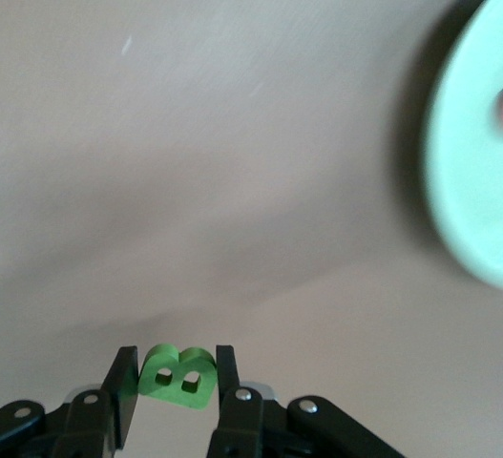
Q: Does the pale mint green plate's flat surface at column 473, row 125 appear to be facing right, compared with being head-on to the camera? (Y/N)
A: Y
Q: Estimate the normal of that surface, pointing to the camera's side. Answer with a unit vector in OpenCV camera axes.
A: x=0.29, y=0.26, z=-0.92
